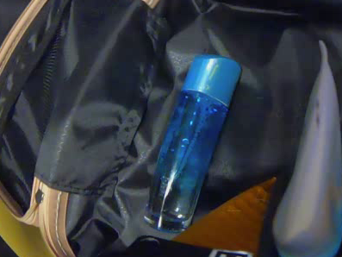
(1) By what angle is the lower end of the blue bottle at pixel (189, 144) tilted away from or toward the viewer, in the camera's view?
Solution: 0°
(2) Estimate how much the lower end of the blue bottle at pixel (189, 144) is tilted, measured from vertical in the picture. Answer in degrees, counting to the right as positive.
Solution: -17
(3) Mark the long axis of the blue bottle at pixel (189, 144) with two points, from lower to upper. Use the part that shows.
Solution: (167, 233) and (220, 56)
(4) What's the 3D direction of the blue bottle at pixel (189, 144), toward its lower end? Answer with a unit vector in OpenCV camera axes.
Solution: [-0.31, 0.95, -0.05]
